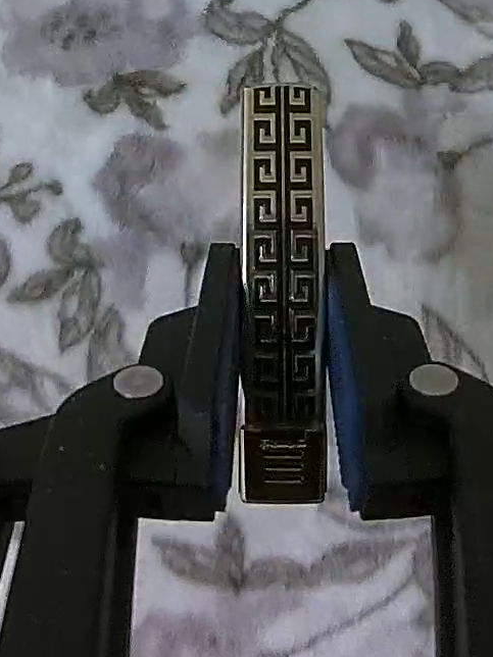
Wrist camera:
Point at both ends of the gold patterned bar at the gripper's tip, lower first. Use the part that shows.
[284, 502] and [277, 85]
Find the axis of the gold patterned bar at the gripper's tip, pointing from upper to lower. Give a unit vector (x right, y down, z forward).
[0.01, 1.00, 0.01]
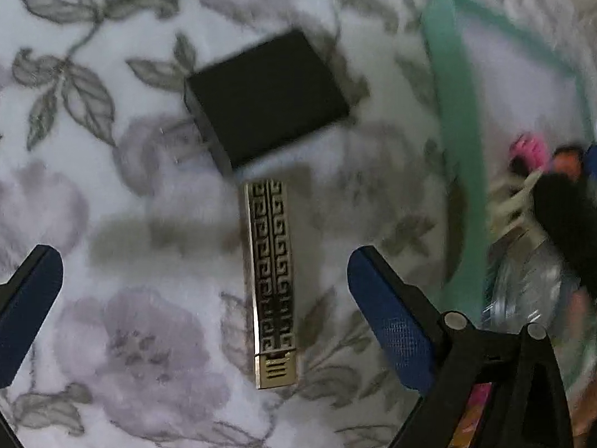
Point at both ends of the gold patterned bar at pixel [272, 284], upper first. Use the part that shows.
[263, 179] and [276, 388]
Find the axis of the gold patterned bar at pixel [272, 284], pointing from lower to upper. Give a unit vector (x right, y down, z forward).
[-0.10, -0.99, -0.01]
